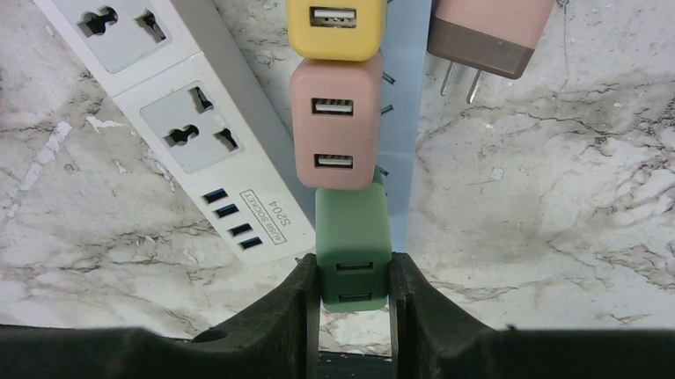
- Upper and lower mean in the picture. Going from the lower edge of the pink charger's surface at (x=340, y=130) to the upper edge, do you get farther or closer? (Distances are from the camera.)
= closer
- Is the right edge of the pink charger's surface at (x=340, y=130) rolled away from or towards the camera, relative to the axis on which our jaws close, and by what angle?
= towards by 3 deg
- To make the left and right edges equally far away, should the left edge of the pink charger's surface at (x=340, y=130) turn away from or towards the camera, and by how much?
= turn it towards the camera by 7 deg
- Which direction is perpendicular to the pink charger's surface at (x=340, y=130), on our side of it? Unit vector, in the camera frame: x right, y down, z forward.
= (-0.12, 0.51, -0.85)
